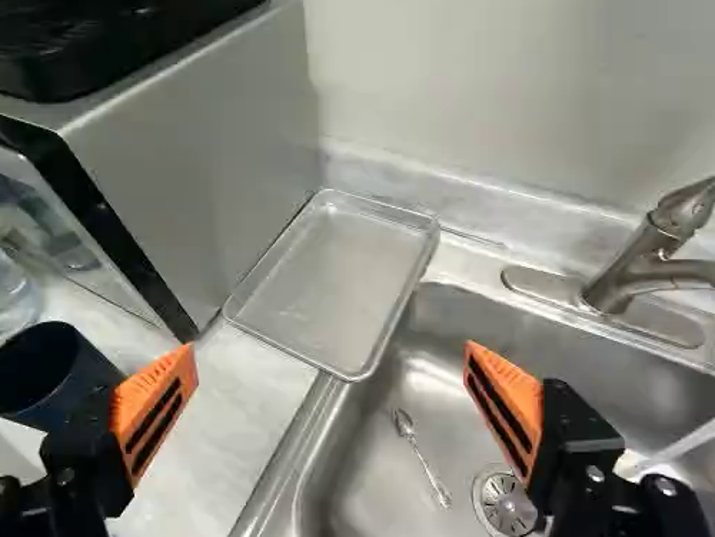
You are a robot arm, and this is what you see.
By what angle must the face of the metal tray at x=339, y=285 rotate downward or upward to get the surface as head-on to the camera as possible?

Turn it 36° downward

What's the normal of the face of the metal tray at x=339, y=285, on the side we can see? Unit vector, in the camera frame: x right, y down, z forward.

[0.02, -0.63, -0.77]

